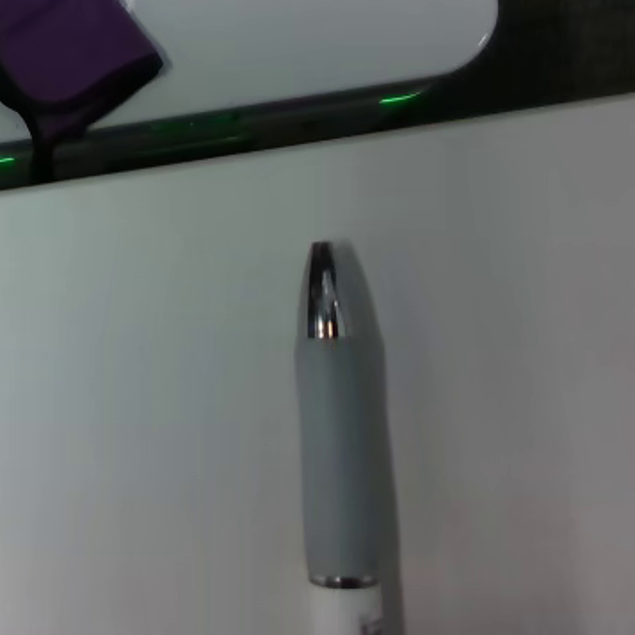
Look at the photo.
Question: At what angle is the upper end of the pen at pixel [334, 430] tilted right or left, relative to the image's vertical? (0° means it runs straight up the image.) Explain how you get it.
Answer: Ends: upper [321, 242]; lower [349, 634]
Result: Left by 4 deg

